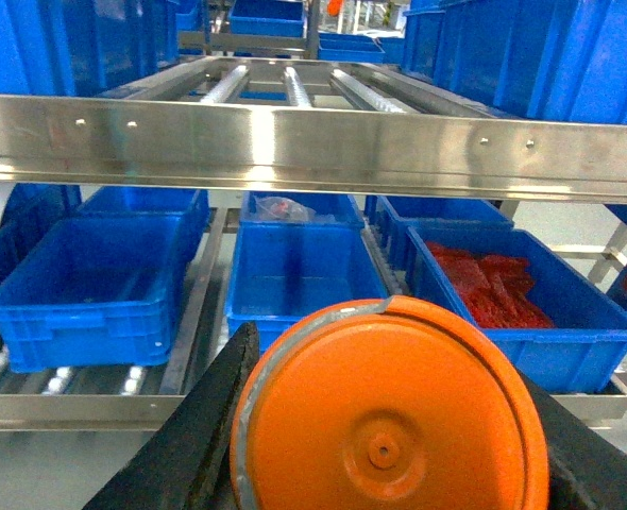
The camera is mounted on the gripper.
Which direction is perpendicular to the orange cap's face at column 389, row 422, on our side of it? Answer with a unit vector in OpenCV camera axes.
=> (-0.04, -0.11, -0.99)
